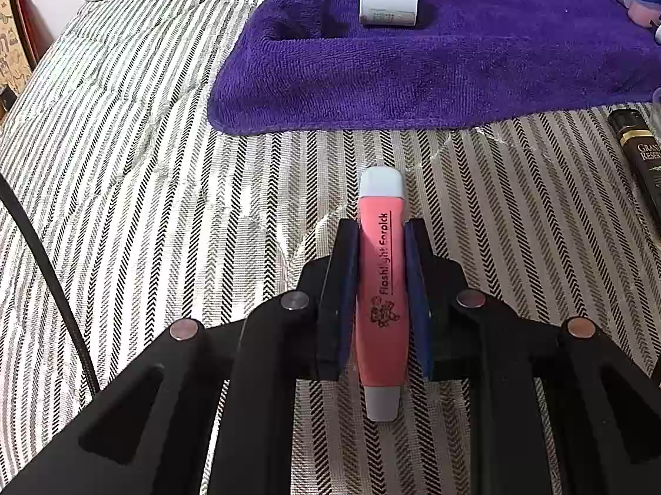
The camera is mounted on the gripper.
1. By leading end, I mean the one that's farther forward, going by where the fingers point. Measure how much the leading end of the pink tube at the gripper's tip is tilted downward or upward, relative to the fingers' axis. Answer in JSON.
{"direction": "up", "degrees": 43}
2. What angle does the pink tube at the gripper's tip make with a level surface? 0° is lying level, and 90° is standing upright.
7 degrees
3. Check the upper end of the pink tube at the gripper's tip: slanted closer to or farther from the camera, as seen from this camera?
farther
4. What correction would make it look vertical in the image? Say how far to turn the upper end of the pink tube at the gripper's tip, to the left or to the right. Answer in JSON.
{"turn": "none", "degrees": 0}
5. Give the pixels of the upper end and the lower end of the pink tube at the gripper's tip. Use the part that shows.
column 381, row 166 and column 381, row 420
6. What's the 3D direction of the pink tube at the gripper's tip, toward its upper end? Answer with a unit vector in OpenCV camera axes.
(0.05, -0.97, 0.25)
